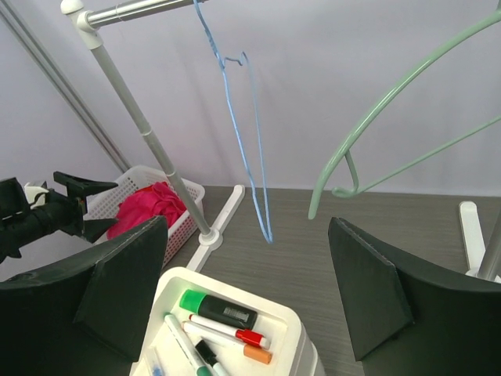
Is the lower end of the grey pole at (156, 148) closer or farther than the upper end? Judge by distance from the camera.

Farther.

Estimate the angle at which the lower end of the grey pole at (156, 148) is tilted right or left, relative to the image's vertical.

31 degrees right.

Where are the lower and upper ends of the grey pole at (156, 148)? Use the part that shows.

(208, 234) and (97, 47)

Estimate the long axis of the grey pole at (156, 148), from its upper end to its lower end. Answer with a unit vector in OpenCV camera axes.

[0.25, 0.68, 0.69]

